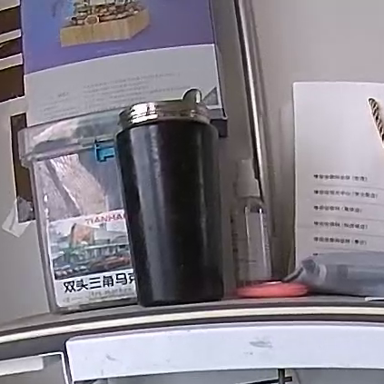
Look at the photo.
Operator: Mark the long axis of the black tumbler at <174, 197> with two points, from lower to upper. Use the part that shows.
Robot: <187, 304> and <161, 93>
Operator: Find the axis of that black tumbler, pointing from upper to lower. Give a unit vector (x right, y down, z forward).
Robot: x=0.11, y=0.99, z=-0.12
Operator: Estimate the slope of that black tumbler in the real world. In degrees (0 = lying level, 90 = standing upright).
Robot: 88 degrees
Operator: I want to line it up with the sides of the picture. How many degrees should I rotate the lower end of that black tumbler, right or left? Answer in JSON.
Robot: {"turn": "left", "degrees": 7}
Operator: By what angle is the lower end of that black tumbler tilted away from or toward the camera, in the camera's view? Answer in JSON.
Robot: {"direction": "toward", "degrees": 7}
